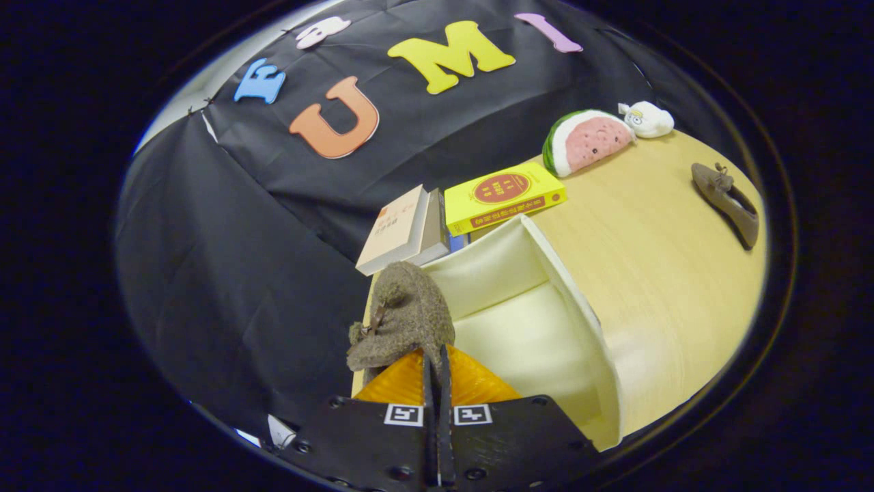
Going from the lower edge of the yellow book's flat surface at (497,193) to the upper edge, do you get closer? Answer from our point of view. No
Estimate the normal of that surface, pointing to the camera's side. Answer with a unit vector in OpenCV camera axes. [-0.42, -0.64, -0.64]
